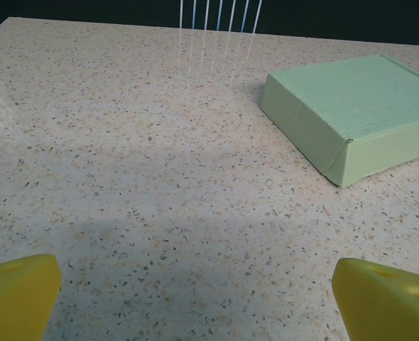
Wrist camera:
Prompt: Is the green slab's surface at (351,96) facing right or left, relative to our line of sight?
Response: right

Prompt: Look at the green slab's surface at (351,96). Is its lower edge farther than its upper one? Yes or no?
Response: no

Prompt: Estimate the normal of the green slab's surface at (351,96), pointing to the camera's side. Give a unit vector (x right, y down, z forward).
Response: [0.11, -0.66, -0.74]

